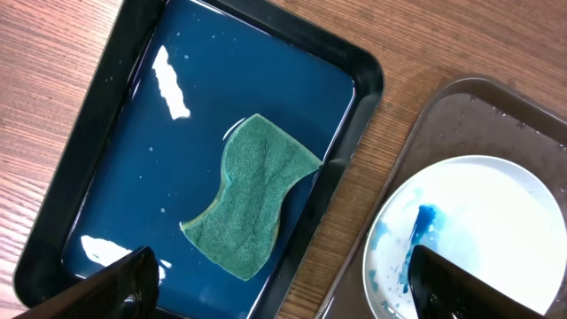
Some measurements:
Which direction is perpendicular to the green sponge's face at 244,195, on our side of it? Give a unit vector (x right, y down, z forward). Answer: (0.10, 0.13, -0.99)
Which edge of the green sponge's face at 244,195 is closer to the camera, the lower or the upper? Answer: Upper.
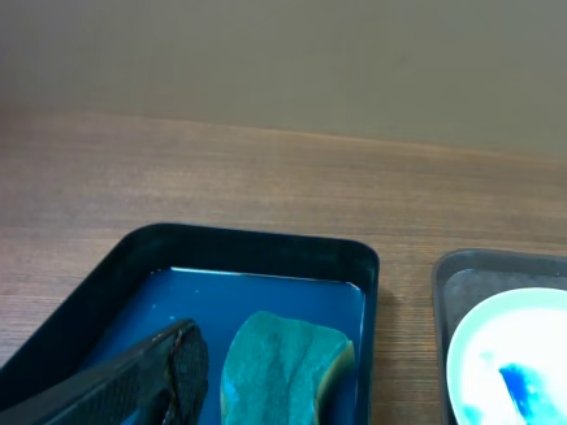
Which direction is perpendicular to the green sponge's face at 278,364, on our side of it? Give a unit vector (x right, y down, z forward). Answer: (-0.01, -0.80, -0.60)
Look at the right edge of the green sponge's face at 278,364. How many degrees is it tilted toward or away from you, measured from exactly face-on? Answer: 3° toward.
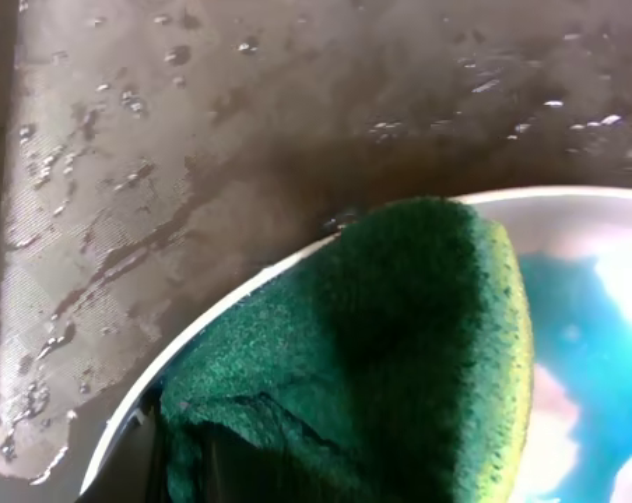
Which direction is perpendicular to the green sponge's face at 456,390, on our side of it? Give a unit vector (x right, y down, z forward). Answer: (0.16, 0.16, -0.97)
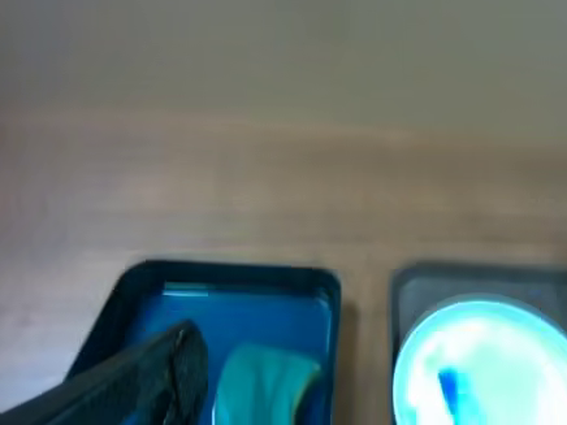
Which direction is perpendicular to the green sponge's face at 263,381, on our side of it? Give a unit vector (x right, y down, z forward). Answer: (-0.03, -0.65, -0.76)
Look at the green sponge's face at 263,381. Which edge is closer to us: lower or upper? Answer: Lower.
